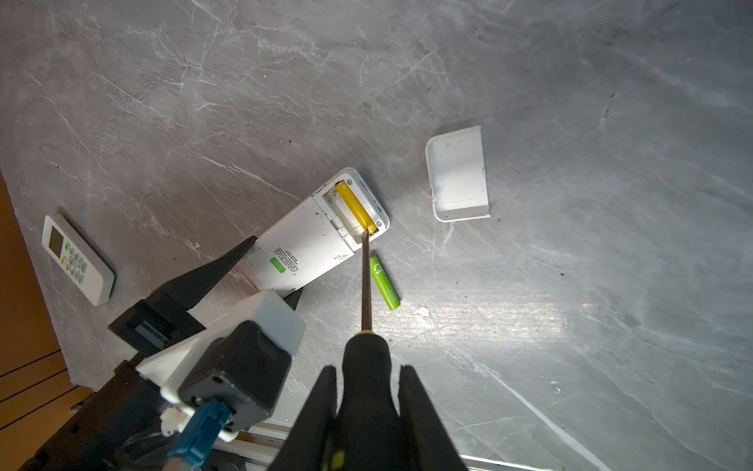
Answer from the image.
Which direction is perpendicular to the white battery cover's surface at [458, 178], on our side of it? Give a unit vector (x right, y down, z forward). [-0.29, 0.22, -0.93]
